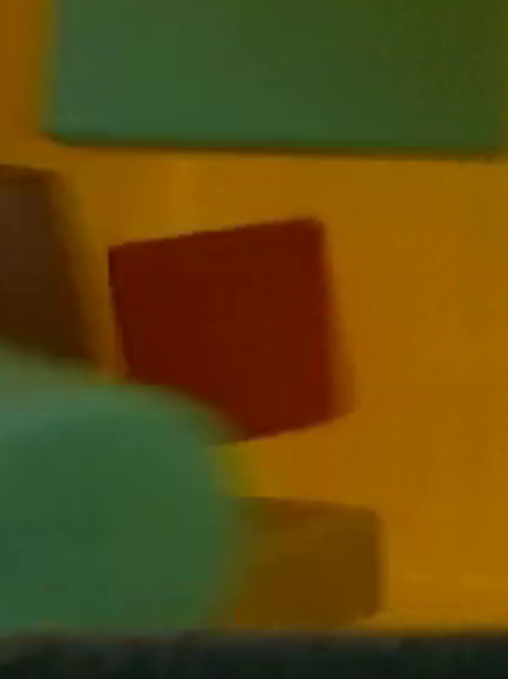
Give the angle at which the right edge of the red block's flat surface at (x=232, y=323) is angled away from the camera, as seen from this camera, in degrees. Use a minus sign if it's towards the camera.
-4

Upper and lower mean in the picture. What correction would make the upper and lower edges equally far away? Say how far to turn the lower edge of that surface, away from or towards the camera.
0 deg.

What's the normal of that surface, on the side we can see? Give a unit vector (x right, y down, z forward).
x=-0.05, y=0.00, z=-1.00

